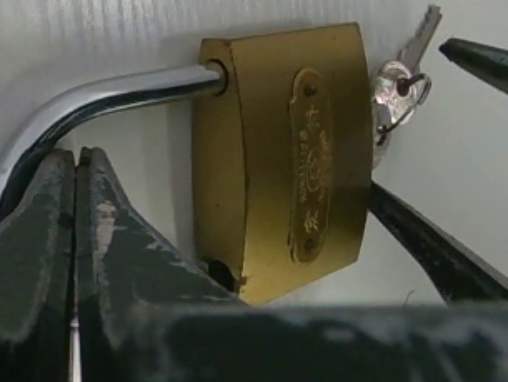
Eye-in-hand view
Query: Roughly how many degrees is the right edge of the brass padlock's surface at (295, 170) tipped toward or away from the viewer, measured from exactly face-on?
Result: away by 49 deg
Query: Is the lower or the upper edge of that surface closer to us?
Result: upper
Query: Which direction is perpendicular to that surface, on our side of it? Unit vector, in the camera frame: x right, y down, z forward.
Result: (0.71, 0.17, -0.68)
